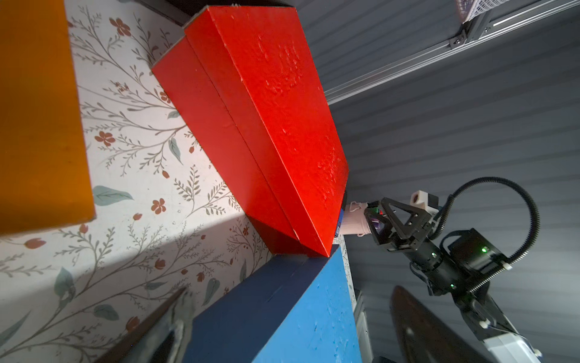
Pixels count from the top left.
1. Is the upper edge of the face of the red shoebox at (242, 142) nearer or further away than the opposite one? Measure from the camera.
nearer
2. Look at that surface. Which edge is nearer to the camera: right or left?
right
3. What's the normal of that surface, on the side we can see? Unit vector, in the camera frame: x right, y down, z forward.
x=-0.35, y=0.59, z=-0.73
